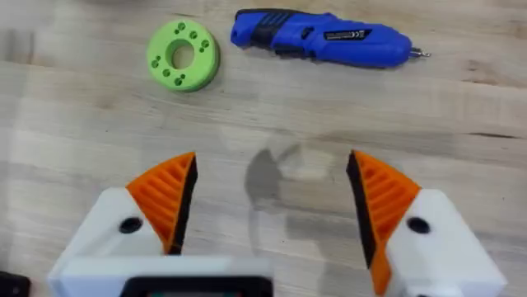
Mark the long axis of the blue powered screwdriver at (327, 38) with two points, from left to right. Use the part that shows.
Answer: (231, 23) and (429, 56)
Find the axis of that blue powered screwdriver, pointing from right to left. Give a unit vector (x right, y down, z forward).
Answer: (-0.96, -0.22, 0.17)
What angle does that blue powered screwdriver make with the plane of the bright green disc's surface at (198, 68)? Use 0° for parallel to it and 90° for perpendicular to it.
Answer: 2 degrees
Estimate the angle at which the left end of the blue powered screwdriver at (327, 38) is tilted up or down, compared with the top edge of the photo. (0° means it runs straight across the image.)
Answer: 10 degrees up
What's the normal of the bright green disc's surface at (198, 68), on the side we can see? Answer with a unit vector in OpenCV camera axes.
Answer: (-0.14, -0.01, -0.99)
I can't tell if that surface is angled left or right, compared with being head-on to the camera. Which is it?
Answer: Left
